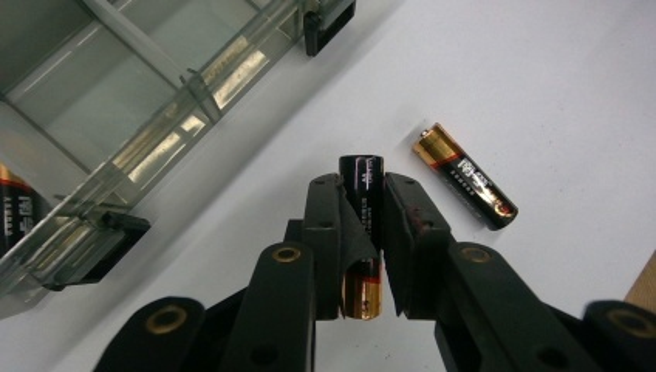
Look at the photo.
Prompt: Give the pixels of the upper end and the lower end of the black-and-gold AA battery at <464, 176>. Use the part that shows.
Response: <423, 132> and <508, 224>

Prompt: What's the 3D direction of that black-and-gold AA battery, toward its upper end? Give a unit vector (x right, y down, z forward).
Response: x=-0.67, y=-0.74, z=0.06

